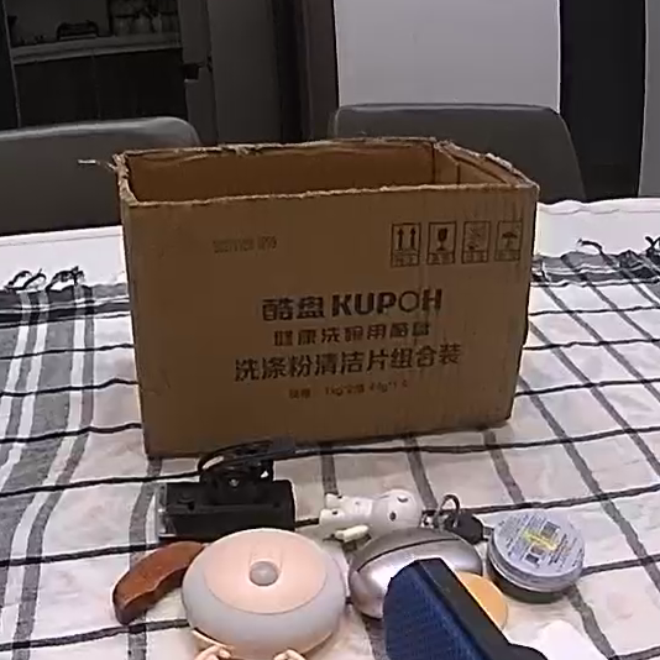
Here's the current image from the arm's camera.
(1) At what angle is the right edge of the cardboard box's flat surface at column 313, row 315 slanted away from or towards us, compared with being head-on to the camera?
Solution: away by 14 degrees
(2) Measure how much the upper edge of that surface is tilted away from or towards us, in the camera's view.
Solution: towards by 24 degrees
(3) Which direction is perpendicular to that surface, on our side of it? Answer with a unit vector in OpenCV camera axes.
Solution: x=0.24, y=0.41, z=-0.88
